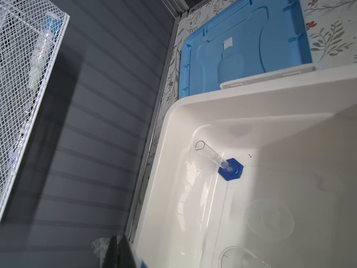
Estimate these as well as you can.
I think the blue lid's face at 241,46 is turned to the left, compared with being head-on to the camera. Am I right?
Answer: yes
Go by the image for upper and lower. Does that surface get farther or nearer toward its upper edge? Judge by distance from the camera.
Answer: farther
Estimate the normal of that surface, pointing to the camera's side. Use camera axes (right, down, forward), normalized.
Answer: x=-0.54, y=-0.33, z=-0.77
